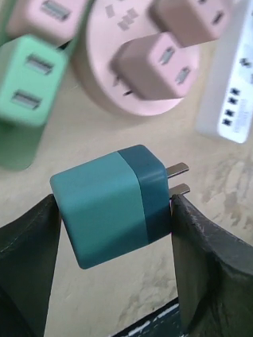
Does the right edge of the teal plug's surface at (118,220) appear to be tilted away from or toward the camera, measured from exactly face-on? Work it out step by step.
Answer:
Normal (right, down, forward): x=0.30, y=0.48, z=-0.82
Result: away from the camera
